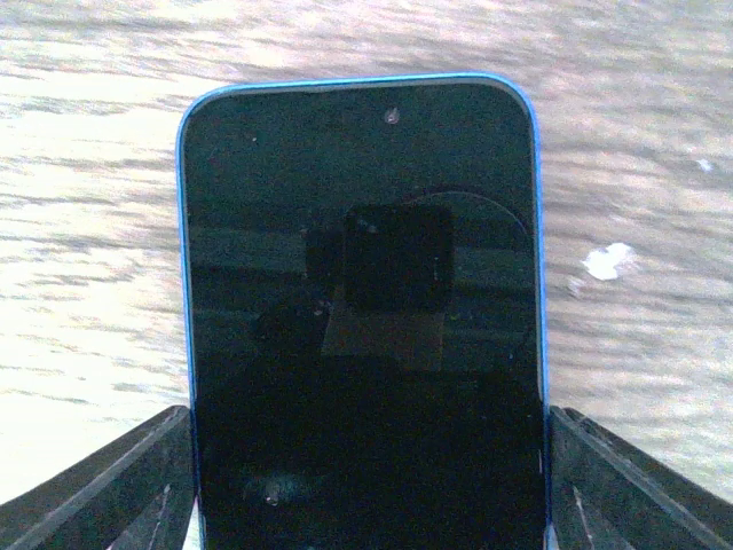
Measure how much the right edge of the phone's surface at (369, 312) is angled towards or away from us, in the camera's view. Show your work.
Normal (right, down, forward): [-0.03, 0.01, -1.00]
Result: 1 degree towards us
